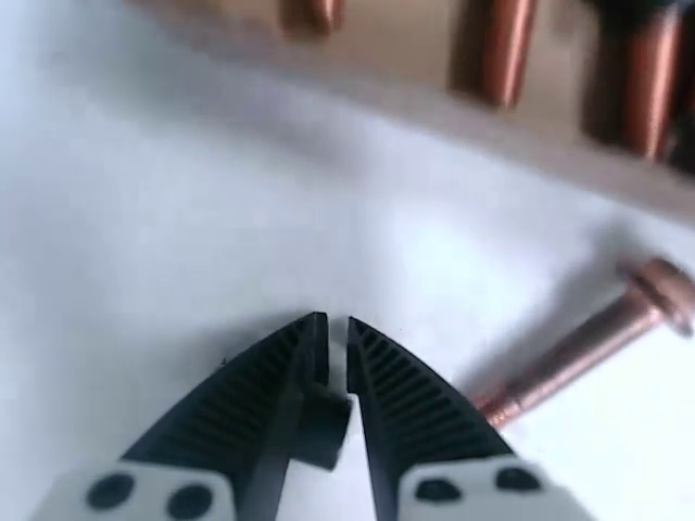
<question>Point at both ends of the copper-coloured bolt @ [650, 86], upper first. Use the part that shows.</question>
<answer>[661, 6] and [639, 159]</answer>
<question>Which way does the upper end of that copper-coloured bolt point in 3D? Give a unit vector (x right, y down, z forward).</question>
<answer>x=-0.02, y=-0.95, z=-0.31</answer>
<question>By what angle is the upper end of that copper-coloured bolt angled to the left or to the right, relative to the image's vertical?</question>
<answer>8 degrees to the right</answer>
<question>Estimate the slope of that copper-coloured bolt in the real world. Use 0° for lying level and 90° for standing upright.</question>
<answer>9 degrees</answer>
